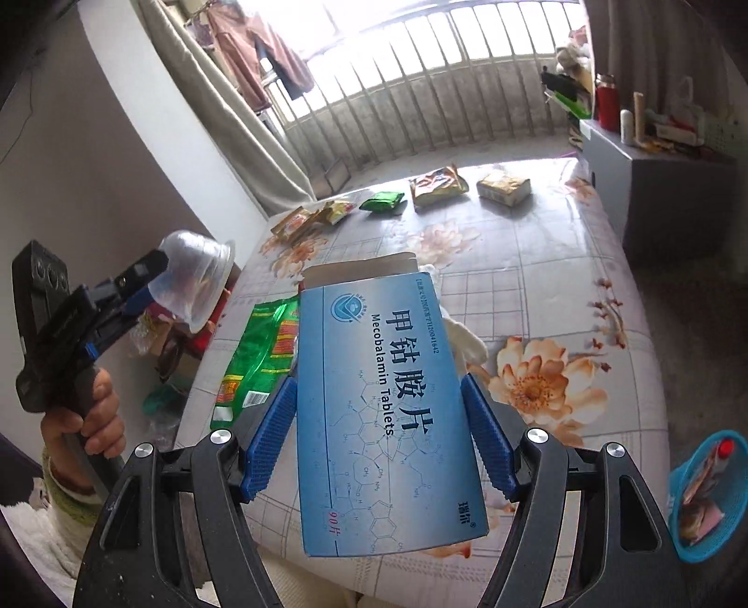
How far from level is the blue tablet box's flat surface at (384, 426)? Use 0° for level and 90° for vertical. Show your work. Normal (right, down, forward): x=-0.08, y=-0.62, z=-0.78
Up: x=-0.40, y=-0.63, z=-0.67
Result: 19°
